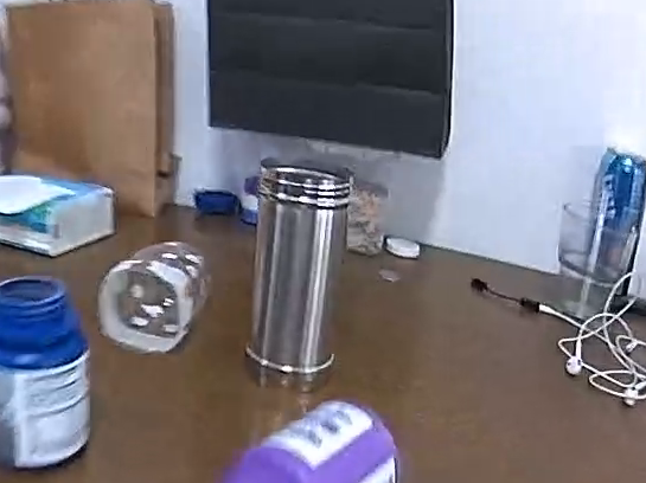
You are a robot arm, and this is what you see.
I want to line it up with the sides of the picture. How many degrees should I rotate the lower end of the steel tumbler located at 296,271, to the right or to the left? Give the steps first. Ends: lower 284,377; upper 305,164
Result: turn it 6 deg to the right
